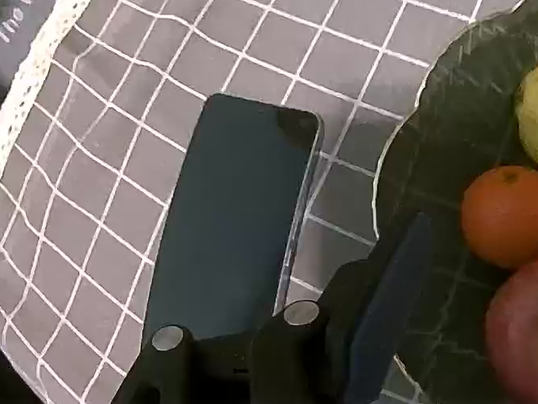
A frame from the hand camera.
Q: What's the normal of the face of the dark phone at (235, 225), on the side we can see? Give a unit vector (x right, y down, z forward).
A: x=-0.38, y=-0.25, z=-0.89
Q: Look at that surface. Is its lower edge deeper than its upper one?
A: no
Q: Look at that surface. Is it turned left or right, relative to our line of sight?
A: left
